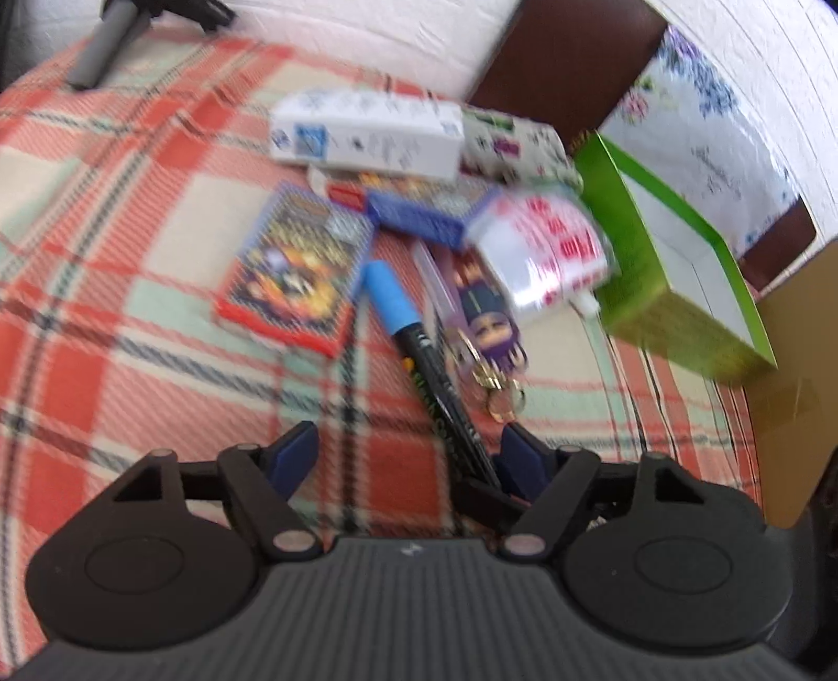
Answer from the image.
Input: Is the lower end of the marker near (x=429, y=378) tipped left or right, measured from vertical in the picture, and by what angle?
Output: 27 degrees right
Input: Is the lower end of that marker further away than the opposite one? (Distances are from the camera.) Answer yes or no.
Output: no
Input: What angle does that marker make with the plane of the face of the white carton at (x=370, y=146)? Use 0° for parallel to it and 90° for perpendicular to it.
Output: 51 degrees
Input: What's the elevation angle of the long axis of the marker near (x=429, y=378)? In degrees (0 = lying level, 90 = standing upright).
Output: 2 degrees
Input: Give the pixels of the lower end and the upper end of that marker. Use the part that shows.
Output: (x=488, y=493) and (x=370, y=261)
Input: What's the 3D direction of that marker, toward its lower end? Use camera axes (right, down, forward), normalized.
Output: x=0.44, y=0.85, z=-0.28
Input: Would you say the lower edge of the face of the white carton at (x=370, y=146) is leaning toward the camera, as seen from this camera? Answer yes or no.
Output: no
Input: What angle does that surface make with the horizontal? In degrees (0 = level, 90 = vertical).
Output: 78 degrees
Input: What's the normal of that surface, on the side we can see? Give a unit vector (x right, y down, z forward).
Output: x=-0.06, y=0.71, z=-0.70
